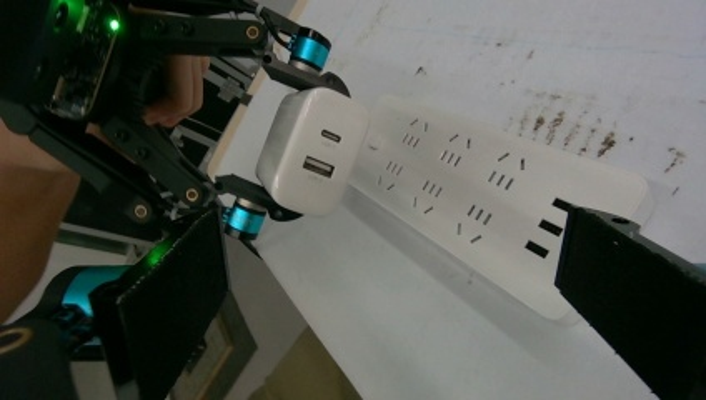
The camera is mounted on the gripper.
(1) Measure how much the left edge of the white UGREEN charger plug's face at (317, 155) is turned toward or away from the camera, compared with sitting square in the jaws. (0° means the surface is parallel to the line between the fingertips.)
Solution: 19 degrees toward the camera.
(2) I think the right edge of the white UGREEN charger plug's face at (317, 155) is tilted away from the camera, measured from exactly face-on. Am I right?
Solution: Yes.
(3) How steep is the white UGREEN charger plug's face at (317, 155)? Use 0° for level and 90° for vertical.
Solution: 70 degrees.
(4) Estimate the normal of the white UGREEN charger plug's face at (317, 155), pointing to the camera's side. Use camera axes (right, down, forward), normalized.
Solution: x=0.33, y=0.22, z=-0.92
